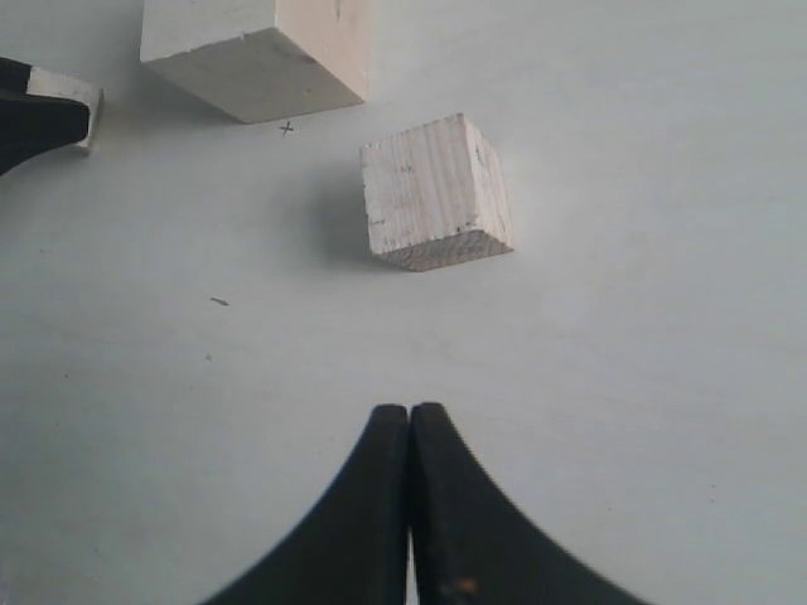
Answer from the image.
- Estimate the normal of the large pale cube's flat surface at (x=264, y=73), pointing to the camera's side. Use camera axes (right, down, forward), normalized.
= x=-0.03, y=0.99, z=-0.11
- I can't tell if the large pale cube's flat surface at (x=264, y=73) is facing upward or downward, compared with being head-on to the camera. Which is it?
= downward
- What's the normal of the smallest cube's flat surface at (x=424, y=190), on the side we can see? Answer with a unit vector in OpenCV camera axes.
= x=-0.41, y=-0.12, z=-0.91
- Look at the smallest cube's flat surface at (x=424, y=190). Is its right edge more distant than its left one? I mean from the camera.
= no
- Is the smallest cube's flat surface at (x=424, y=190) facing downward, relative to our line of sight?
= no
